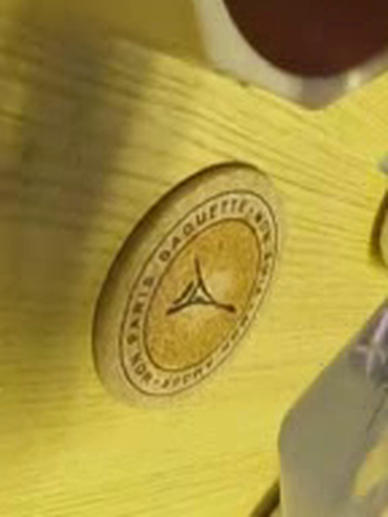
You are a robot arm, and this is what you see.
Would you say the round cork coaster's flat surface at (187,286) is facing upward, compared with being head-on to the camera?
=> No
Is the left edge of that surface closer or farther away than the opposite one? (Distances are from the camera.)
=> Closer
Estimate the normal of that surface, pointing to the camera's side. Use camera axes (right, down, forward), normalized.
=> x=0.73, y=0.32, z=-0.60
